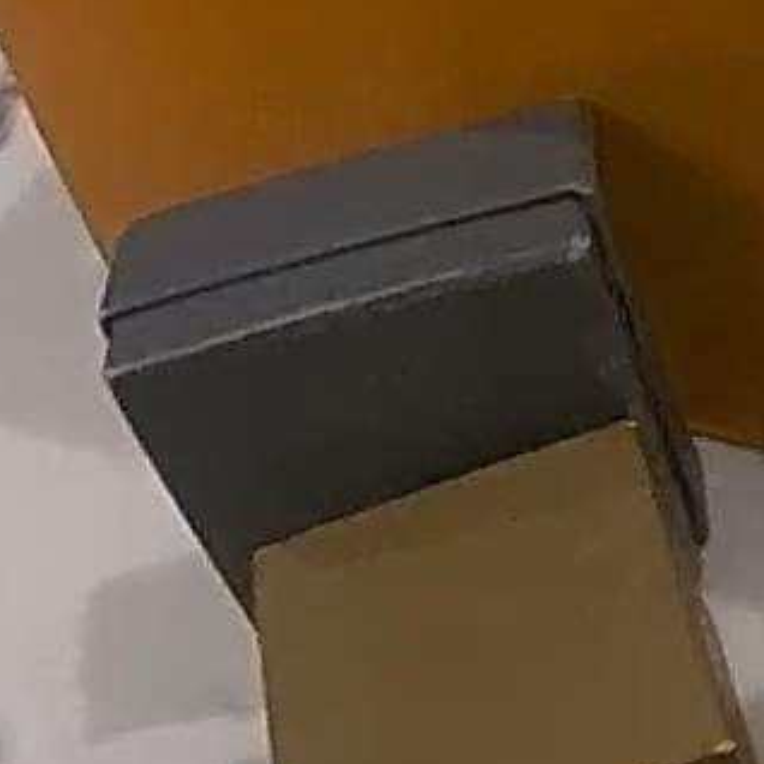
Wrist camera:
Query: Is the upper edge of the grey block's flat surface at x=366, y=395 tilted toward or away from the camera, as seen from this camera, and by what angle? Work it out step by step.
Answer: Normal (right, down, forward): x=-0.08, y=0.62, z=-0.78
Result: 39° toward the camera.
